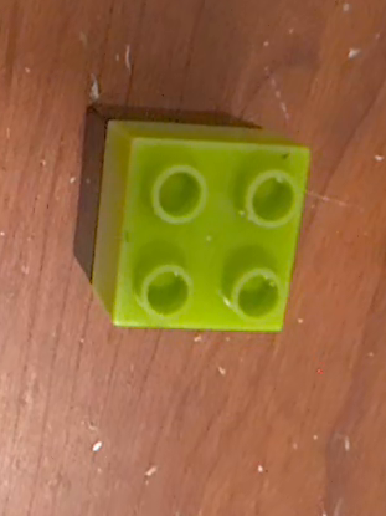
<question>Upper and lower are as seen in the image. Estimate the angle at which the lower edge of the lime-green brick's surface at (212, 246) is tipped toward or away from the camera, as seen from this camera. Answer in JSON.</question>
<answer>{"direction": "away", "degrees": 16}</answer>
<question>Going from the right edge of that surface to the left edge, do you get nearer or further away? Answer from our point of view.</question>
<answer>nearer</answer>
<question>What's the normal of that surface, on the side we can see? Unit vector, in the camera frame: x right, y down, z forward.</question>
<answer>[0.28, 0.27, -0.92]</answer>
